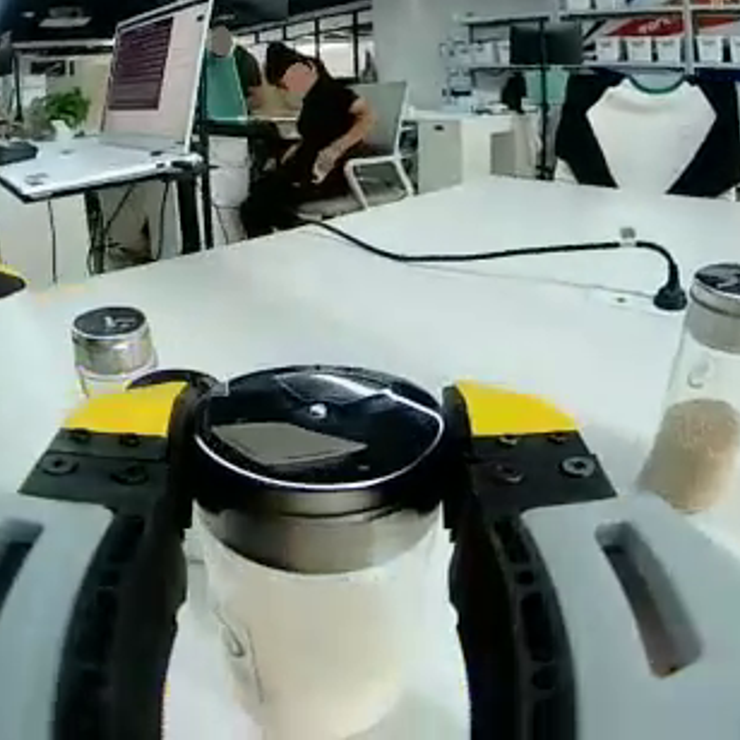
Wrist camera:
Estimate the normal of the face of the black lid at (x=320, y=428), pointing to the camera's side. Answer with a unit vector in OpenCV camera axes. [0.07, -0.82, -0.56]
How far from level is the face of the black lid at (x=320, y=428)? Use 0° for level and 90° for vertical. 5°
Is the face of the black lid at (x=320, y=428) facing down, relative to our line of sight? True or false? False
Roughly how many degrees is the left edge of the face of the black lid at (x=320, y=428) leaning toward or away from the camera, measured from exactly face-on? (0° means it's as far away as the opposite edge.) 3° toward
